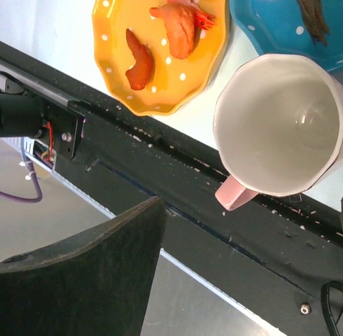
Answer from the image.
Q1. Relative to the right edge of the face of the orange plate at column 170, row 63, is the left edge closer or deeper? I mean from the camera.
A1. Deeper.

